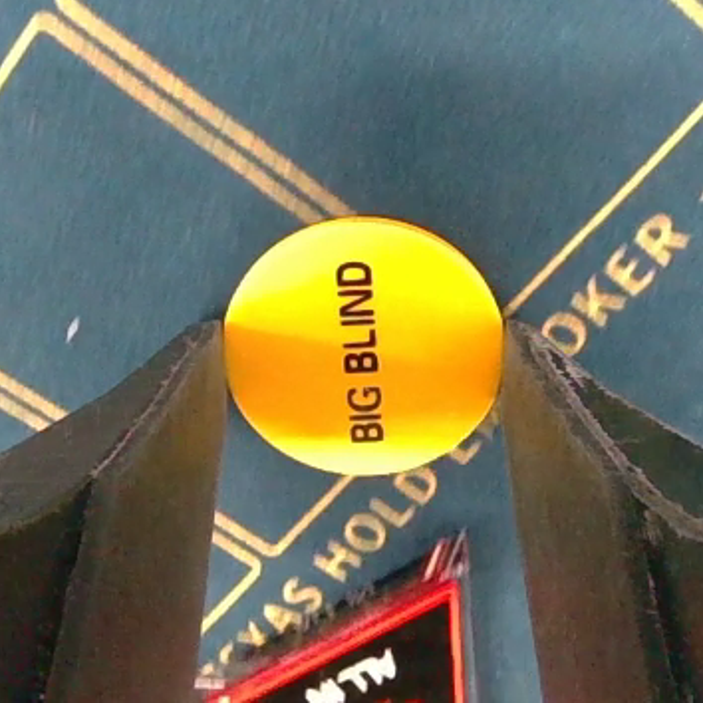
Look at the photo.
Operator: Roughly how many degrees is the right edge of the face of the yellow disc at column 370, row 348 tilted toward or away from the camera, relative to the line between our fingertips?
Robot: toward the camera by 1 deg
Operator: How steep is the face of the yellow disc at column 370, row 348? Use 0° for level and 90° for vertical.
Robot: 4 deg
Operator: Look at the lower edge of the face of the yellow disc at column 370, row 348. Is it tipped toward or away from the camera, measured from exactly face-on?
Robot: away from the camera
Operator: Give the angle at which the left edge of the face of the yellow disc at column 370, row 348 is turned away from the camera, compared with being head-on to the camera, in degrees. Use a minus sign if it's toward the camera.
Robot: 1
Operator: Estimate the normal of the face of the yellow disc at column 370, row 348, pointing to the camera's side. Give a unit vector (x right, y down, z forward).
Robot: [-0.04, 0.41, -0.91]
